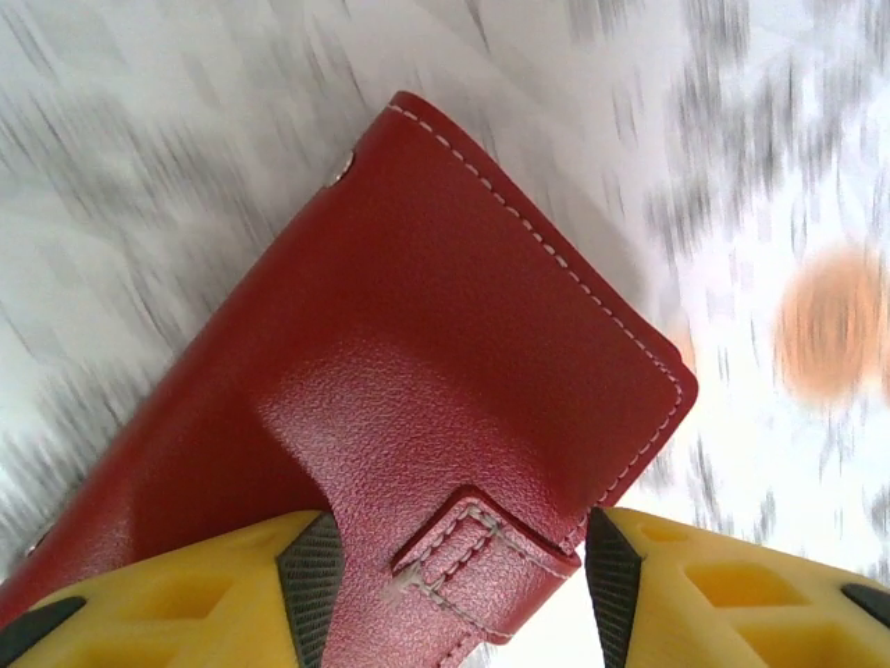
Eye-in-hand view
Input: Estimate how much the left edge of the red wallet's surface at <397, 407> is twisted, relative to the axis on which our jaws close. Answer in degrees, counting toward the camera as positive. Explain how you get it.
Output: Normal (right, down, forward): (0.21, 0.17, -0.96)
Line between the fingertips: (1.00, -0.02, -0.02)
Result: 13
